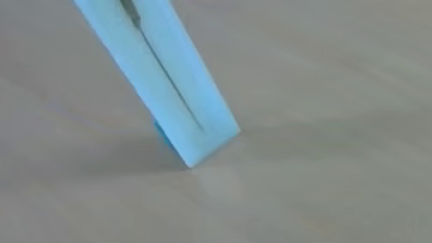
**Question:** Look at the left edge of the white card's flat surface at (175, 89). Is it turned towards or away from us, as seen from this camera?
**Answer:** towards us

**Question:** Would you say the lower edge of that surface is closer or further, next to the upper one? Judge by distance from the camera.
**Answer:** further

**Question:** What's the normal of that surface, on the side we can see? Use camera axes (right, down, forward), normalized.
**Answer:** (0.48, 0.36, -0.80)

